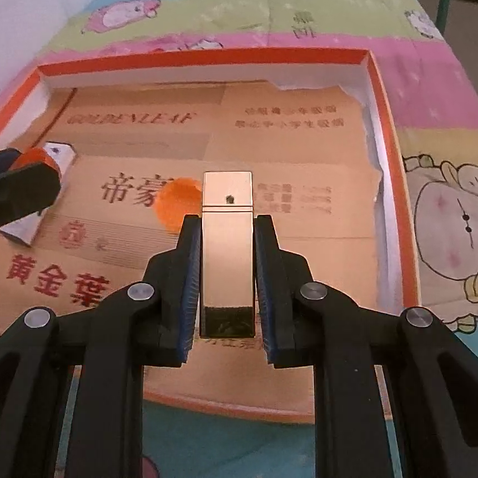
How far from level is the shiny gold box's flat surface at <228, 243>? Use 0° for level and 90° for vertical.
11 degrees
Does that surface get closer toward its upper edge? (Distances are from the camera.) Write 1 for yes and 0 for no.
0
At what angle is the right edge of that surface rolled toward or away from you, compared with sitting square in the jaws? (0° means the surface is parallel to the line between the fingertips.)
4 degrees toward
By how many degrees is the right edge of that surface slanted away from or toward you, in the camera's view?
4 degrees toward
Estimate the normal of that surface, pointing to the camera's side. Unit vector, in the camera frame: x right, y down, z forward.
[-0.04, -0.31, -0.95]
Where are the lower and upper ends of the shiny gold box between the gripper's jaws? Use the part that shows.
<226, 339> and <229, 170>
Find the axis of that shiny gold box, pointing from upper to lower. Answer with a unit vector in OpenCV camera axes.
[0.00, 0.96, -0.29]
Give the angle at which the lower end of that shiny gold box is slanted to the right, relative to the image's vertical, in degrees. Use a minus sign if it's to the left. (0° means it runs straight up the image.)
-1
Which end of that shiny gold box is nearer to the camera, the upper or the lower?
Lower
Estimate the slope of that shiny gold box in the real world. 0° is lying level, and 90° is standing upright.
12 degrees
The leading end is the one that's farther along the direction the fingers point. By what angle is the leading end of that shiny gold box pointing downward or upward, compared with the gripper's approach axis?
42 degrees up
